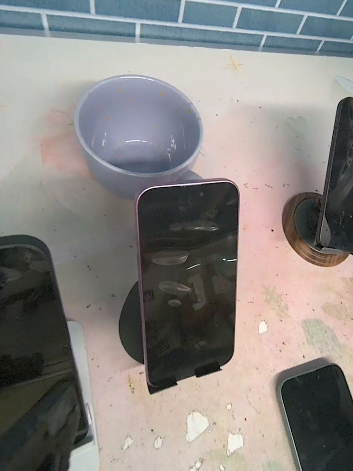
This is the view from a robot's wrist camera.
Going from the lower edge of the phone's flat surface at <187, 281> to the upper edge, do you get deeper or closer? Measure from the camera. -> closer
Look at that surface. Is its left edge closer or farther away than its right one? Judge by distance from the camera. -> closer
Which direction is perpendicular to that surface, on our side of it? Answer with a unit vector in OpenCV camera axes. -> x=0.26, y=0.37, z=-0.89
